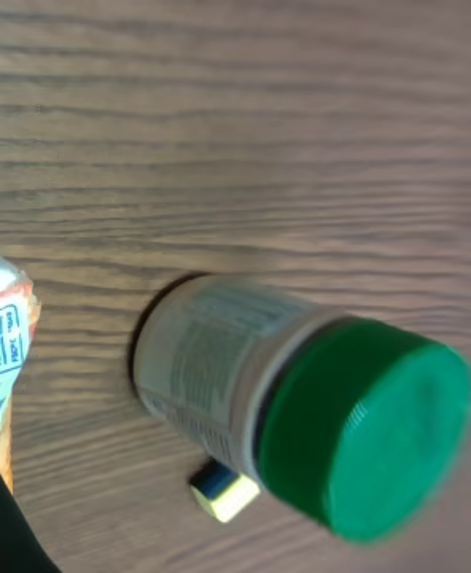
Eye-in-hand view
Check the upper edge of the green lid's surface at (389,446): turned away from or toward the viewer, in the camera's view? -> Toward.
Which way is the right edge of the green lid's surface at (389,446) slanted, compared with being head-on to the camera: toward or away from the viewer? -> Away.
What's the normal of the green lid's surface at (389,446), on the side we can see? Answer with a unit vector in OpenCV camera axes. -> (0.75, 0.24, -0.62)
